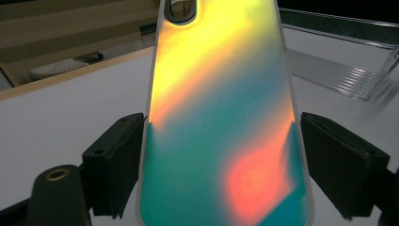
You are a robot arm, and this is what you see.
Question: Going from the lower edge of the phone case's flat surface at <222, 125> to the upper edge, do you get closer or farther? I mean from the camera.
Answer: farther

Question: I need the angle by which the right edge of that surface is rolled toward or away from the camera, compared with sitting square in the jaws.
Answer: toward by 3 degrees

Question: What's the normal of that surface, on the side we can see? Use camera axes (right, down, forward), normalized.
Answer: x=-0.05, y=-0.34, z=-0.94

